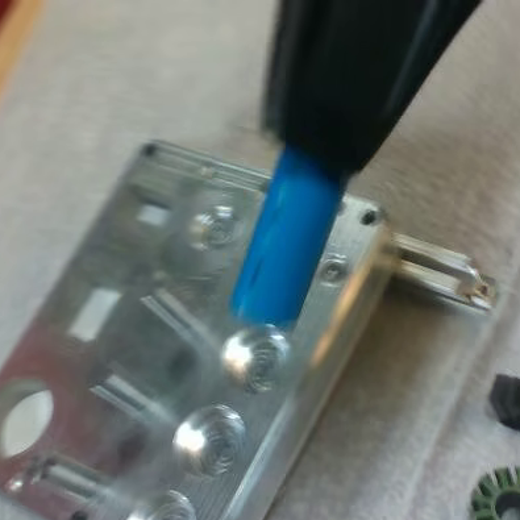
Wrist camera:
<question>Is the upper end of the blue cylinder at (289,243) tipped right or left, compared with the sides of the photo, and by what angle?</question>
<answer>Right by 17°</answer>
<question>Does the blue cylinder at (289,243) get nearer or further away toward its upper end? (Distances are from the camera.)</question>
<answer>Nearer</answer>
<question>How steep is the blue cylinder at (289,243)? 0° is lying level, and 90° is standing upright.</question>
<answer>38°</answer>
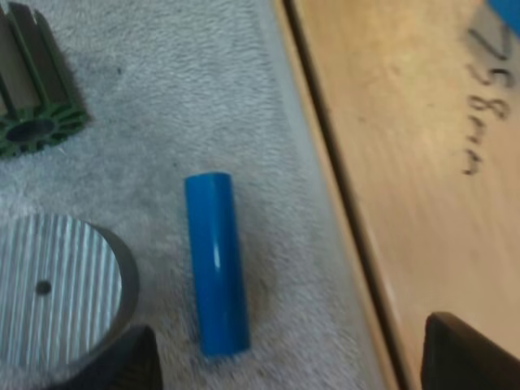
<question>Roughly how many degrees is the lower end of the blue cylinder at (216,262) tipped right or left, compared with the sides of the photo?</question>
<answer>Right by 8°</answer>
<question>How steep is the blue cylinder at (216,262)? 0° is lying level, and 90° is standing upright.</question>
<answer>1°</answer>
